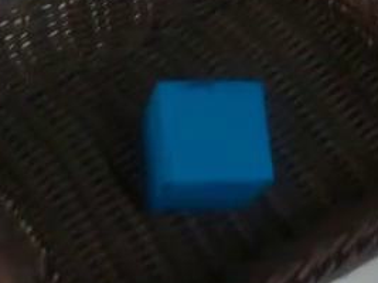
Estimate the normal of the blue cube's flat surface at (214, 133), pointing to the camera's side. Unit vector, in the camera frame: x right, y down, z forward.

x=0.19, y=-0.34, z=-0.92

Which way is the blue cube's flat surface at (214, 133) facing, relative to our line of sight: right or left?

right

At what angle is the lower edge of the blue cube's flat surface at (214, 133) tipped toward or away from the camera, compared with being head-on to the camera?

toward the camera by 21°

